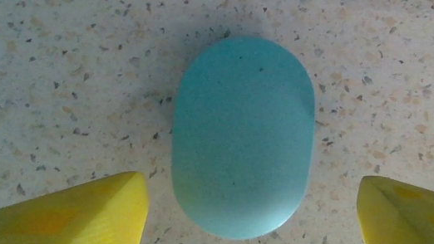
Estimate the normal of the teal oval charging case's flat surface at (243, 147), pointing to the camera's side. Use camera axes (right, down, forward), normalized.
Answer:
(-0.03, 0.24, -0.97)
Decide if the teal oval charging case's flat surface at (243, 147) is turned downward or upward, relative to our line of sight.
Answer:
down
